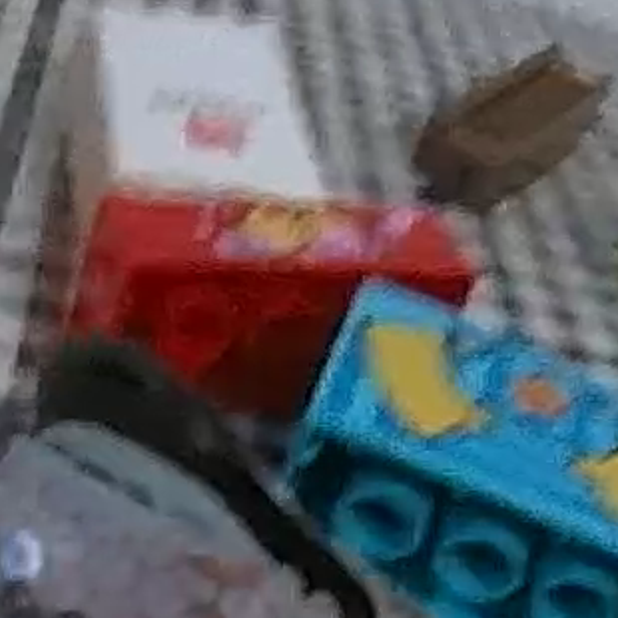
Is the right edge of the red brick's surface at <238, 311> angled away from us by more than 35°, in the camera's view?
No
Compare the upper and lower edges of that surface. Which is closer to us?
Upper
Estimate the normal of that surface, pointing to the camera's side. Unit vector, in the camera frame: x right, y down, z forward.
[0.35, 0.42, -0.83]
